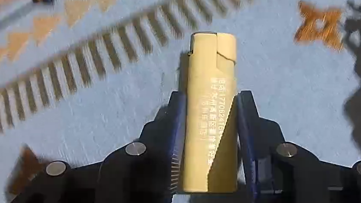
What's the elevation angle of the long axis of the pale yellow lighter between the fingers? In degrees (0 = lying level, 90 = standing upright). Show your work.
Ends: upper [212, 32]; lower [210, 192]
Axis, lower to upper (right, down, forward): x=0.05, y=-0.96, z=0.26
Up: x=-0.11, y=-0.28, z=-0.95
Result: 1 degree.
